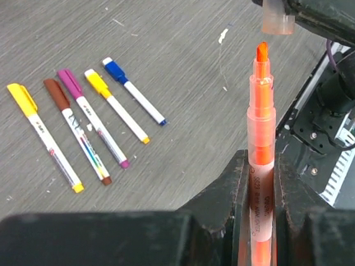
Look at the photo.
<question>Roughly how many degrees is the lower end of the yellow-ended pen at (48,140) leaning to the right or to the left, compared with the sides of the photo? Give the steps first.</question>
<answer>Ends: lower (80,192); upper (12,83)
Result: 32° to the right</answer>
